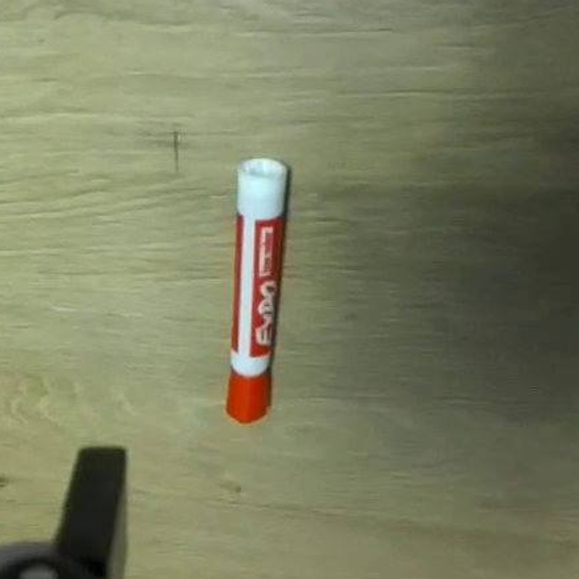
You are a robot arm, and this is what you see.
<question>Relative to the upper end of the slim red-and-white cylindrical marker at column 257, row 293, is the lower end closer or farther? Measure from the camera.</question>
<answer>Farther</answer>
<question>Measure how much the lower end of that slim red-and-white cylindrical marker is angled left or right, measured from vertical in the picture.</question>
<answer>Left by 3 degrees</answer>
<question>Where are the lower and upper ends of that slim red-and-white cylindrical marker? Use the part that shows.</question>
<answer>column 249, row 424 and column 265, row 157</answer>
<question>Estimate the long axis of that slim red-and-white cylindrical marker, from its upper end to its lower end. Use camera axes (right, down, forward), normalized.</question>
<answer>x=-0.06, y=0.86, z=0.51</answer>
